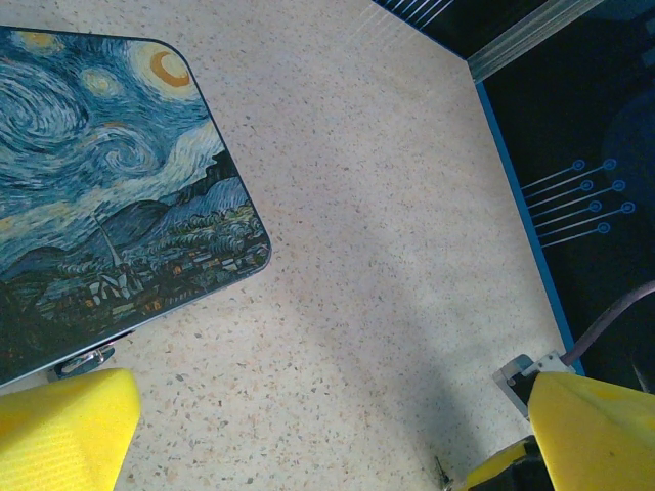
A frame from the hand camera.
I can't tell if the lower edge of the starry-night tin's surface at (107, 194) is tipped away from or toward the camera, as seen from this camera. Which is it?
Toward
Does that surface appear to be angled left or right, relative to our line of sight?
Right
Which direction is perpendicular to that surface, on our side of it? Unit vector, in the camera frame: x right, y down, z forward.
[0.64, -0.31, -0.70]
